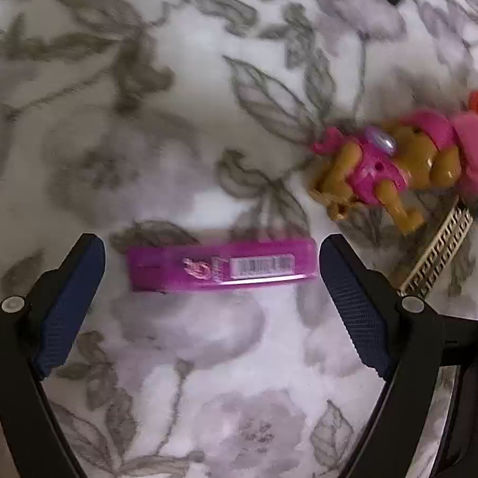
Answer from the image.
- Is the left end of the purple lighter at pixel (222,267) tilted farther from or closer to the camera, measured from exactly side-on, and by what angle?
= Closer by 6°.
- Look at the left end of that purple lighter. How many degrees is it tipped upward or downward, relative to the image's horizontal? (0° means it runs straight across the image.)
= Down by 4°.
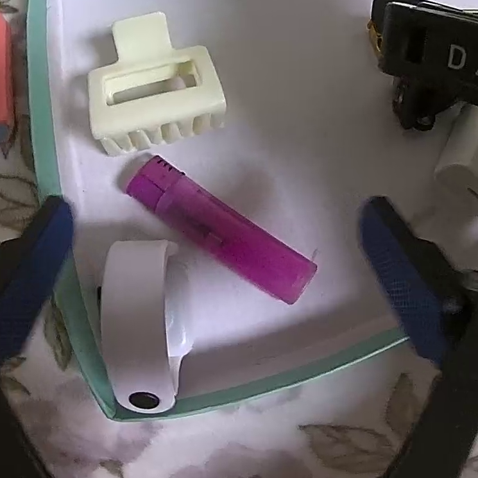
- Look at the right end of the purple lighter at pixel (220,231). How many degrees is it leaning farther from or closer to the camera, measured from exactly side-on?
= Closer by 3°.
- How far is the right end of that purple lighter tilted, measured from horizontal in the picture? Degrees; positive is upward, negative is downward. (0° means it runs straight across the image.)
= -35
